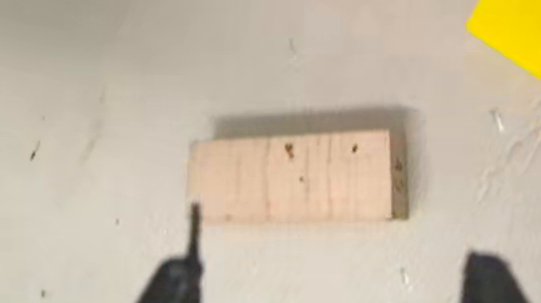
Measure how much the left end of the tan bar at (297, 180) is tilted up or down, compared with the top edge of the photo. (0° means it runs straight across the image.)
2 deg down.
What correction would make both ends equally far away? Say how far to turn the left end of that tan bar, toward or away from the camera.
Turn it 27 deg toward the camera.
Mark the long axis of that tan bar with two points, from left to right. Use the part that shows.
(188, 184) and (405, 177)
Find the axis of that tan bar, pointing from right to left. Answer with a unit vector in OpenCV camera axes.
[-0.88, 0.03, 0.47]
